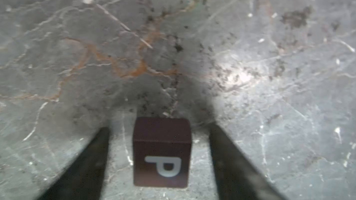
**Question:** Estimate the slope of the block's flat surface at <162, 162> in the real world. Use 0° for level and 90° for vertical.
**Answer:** 2 deg

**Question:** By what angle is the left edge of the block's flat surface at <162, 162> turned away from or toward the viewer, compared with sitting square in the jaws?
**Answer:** away by 2 deg

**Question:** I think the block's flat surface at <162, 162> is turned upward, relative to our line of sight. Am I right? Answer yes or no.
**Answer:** no

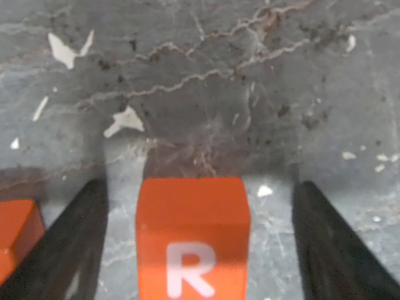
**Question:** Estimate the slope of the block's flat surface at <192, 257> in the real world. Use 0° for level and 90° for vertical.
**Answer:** 3 deg

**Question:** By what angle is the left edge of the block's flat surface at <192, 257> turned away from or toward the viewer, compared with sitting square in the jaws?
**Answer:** toward by 5 deg

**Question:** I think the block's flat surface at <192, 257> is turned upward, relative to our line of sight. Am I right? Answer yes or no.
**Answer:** no

